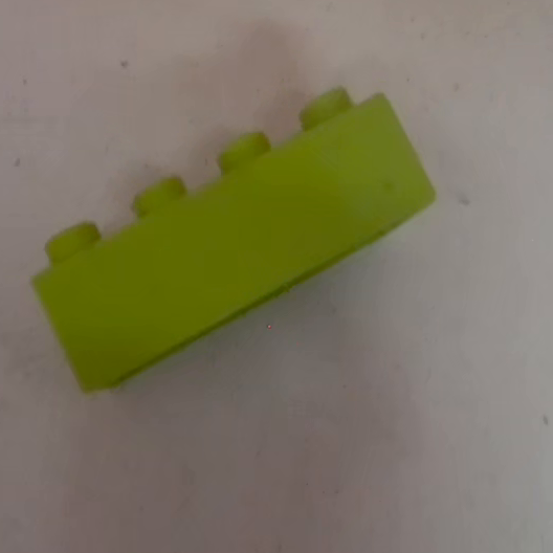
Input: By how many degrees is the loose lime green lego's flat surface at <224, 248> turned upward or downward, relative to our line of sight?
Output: Up by 9°.
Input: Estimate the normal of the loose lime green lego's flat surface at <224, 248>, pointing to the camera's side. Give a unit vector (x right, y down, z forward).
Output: (0.11, -0.12, -0.99)
